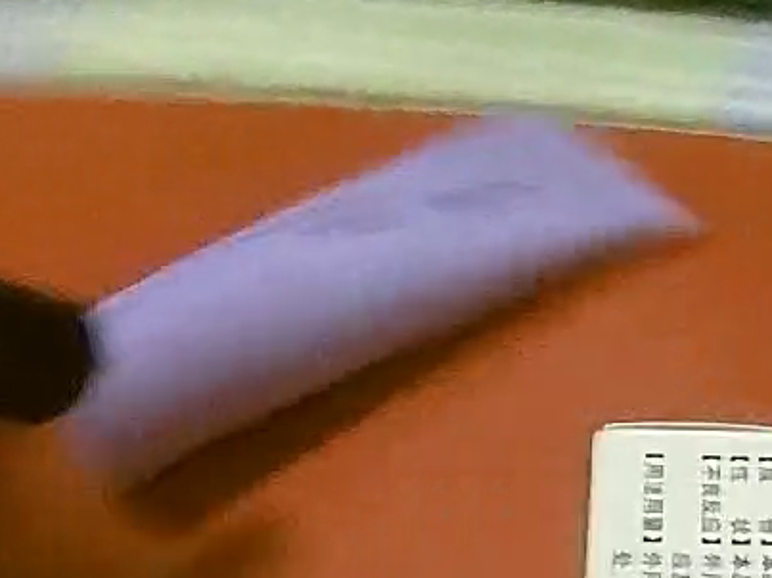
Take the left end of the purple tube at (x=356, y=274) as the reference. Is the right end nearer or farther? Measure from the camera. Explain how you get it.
Ends: right (x=657, y=137); left (x=62, y=423)
Axis, left to right (right, down, forward): x=0.83, y=-0.40, z=0.39
Result: Farther
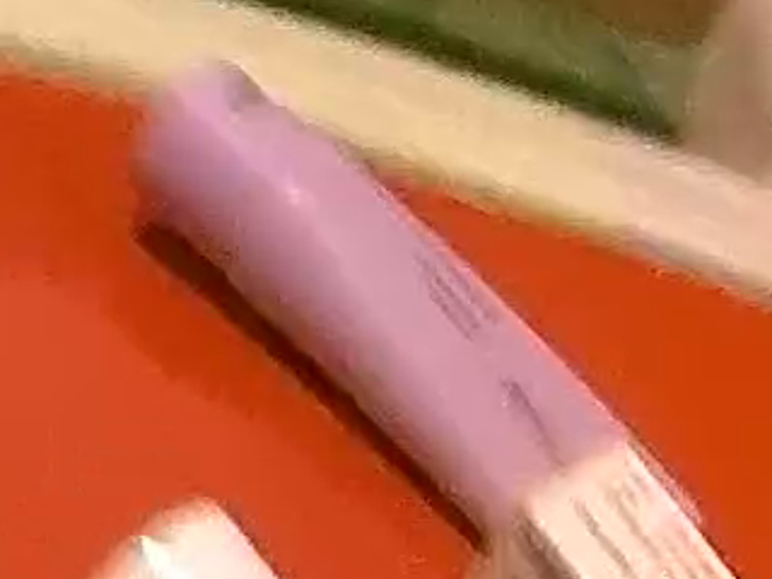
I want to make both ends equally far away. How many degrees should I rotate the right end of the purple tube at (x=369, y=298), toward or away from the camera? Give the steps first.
Ends: right (x=577, y=505); left (x=146, y=105)
Axis, left to right (right, down, forward): x=0.77, y=0.63, z=-0.10
Result: Turn it 6° away from the camera
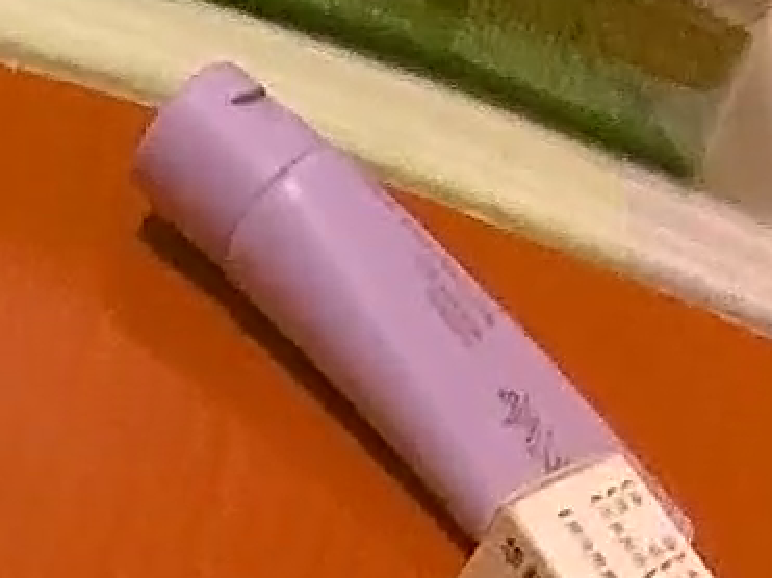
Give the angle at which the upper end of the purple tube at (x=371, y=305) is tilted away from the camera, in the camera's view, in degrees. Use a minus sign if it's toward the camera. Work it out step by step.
Ends: upper (x=164, y=103); lower (x=562, y=522)
Axis, lower to upper (right, down, forward): x=-0.71, y=-0.69, z=0.12
Result: 7
